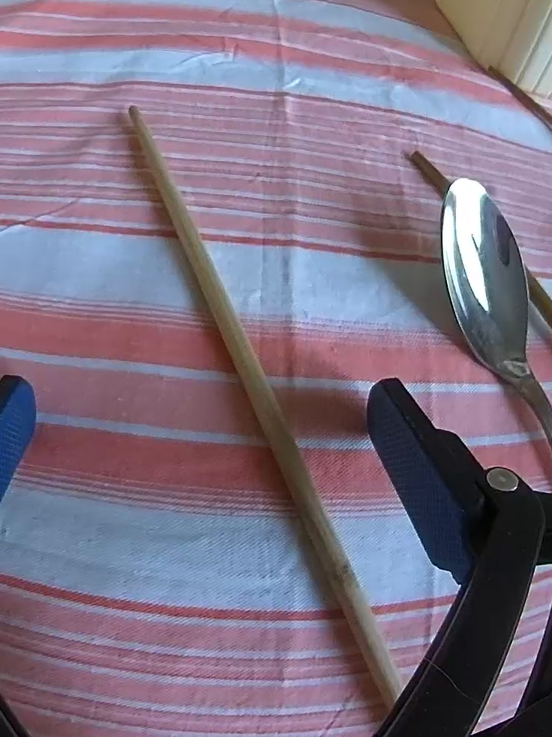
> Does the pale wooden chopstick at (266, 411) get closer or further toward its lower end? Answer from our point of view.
closer
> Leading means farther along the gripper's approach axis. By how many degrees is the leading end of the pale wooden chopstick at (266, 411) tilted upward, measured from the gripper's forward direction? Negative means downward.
41
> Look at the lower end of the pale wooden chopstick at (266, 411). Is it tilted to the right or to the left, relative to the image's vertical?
right
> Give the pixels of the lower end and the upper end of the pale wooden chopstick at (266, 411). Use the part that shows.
(397, 705) and (131, 107)
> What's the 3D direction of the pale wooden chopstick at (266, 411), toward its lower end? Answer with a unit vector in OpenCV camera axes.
x=0.41, y=0.88, z=-0.25
